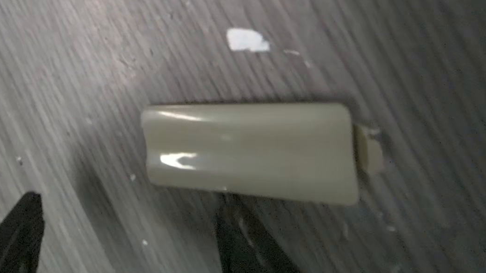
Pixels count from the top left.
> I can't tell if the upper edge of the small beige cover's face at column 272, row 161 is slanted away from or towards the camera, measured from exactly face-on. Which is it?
towards
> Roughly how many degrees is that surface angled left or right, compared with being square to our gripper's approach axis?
29 deg left
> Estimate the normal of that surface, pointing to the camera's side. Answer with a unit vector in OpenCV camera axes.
[-0.14, 0.34, -0.93]
